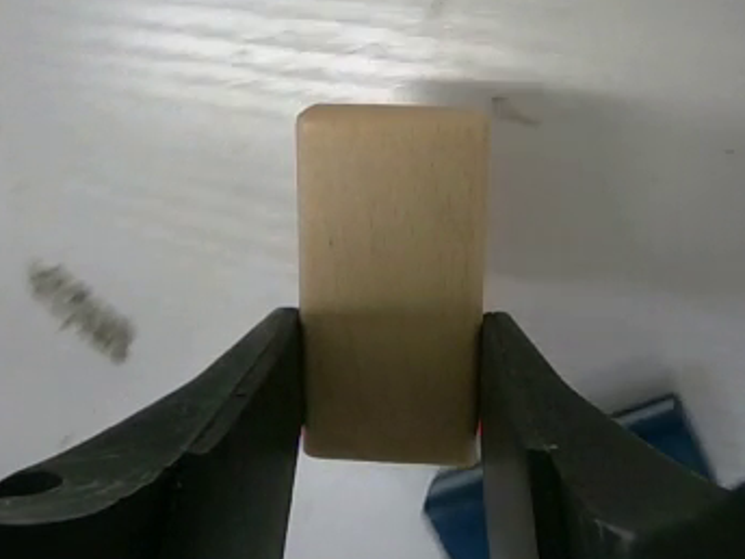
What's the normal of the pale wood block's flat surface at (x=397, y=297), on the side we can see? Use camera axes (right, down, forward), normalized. [-0.12, 0.28, -0.95]
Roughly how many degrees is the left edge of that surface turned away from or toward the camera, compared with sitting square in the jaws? 3° away.
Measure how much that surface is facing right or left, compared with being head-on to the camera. 6° left.
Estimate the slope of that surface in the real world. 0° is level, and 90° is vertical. 8°.
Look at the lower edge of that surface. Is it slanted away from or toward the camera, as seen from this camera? Away.
